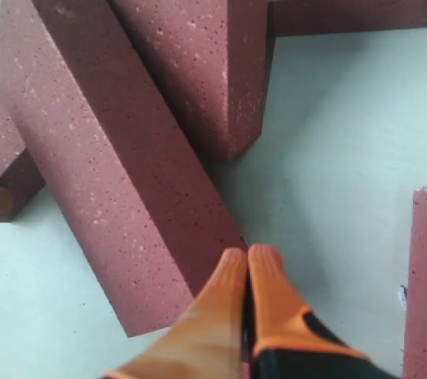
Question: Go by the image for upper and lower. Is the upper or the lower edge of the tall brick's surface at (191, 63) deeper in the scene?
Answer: the lower edge

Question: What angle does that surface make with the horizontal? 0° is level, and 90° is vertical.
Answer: 37°

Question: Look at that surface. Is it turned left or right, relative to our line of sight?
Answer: left

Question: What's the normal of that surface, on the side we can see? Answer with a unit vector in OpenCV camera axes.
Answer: x=-0.62, y=0.46, z=-0.64

